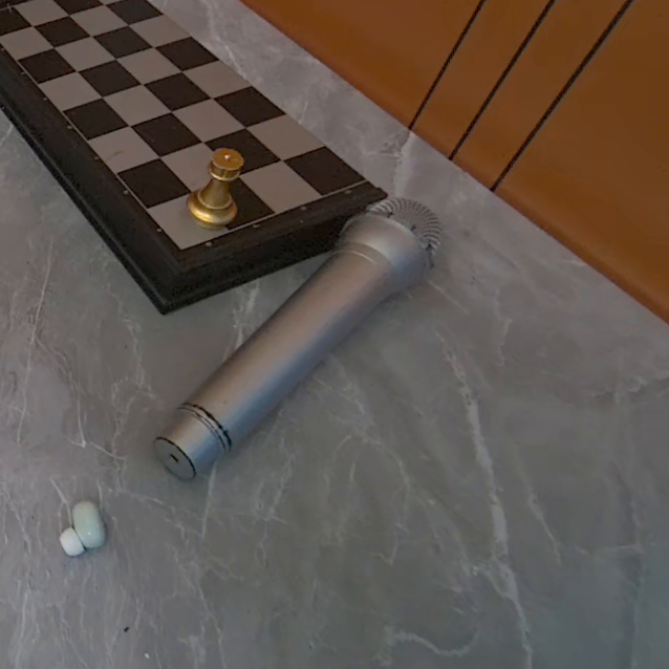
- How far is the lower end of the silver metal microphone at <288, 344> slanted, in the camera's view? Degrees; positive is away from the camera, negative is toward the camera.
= -39
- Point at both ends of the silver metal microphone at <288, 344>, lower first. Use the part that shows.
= <167, 468> and <423, 205>
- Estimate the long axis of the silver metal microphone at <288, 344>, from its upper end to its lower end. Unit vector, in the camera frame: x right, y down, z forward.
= (-0.50, 0.59, -0.64)
